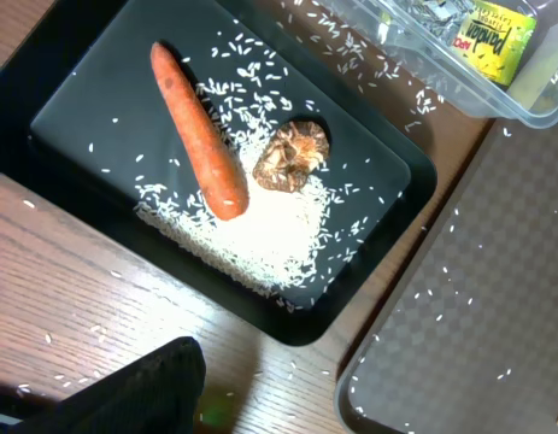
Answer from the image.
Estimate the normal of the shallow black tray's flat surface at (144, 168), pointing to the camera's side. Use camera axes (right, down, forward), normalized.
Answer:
x=-0.05, y=0.16, z=-0.99
